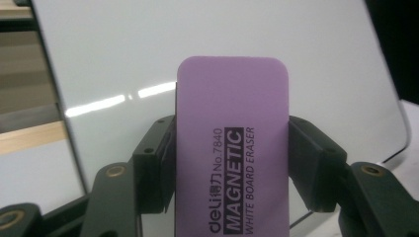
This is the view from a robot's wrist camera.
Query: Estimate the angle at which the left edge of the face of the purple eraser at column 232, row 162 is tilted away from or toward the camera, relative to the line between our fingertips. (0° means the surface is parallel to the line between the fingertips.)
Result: 2 degrees toward
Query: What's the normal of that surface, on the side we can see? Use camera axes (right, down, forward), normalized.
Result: (0.03, -0.14, -0.99)
